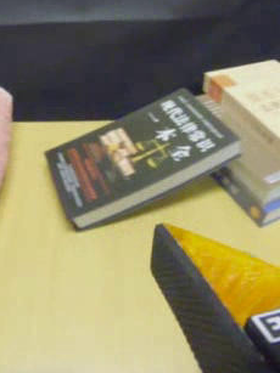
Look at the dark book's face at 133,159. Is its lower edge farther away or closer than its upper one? Closer
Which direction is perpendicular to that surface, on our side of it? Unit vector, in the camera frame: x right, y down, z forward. x=-0.27, y=-0.52, z=-0.81
